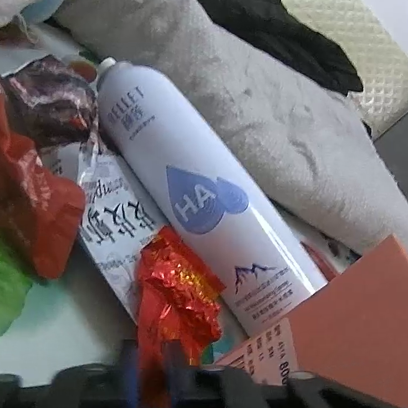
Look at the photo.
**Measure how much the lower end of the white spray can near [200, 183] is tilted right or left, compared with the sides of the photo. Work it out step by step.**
Ends: lower [289, 312]; upper [105, 60]
Result: right by 36 degrees

